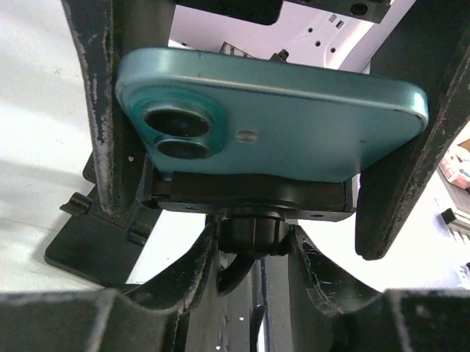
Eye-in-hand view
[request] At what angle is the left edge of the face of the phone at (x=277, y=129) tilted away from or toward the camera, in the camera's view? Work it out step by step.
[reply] Normal (right, down, forward): x=-0.06, y=0.93, z=-0.36
Result: Away by 2 deg
